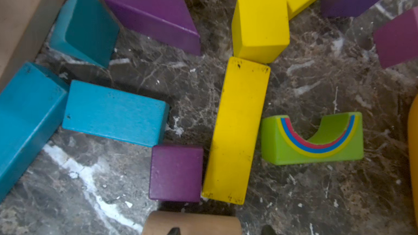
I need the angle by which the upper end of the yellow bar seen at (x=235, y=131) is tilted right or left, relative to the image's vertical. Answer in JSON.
{"direction": "right", "degrees": 12}
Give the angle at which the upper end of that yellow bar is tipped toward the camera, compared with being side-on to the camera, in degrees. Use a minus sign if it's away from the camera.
-2
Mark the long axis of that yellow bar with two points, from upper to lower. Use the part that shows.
(x=250, y=60) and (x=221, y=201)
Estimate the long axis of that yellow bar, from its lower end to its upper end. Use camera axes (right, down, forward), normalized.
[0.22, -0.97, 0.07]
